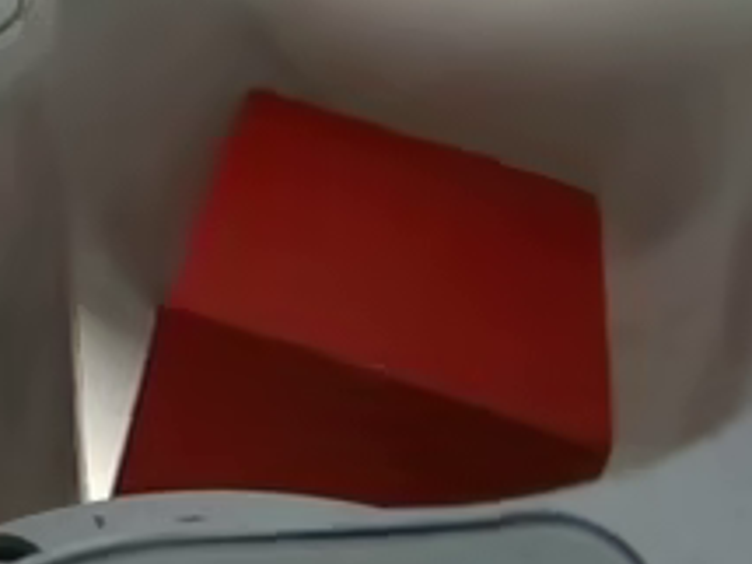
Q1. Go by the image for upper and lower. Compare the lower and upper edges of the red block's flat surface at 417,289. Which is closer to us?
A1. Lower

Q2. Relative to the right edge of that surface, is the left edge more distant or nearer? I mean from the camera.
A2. Nearer

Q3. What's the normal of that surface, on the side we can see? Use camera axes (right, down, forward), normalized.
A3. x=0.29, y=-0.74, z=-0.61

